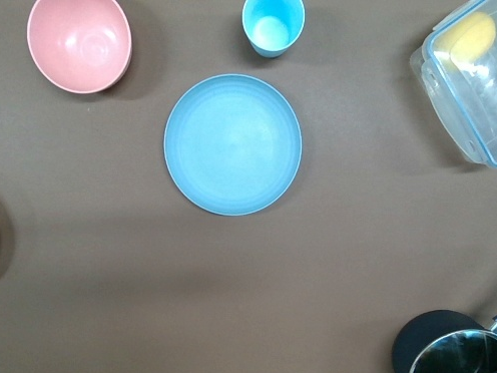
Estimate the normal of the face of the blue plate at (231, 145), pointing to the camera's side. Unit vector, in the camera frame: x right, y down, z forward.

x=-0.01, y=0.06, z=-1.00

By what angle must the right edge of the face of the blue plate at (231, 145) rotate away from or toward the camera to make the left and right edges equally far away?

Turn it 3° away from the camera

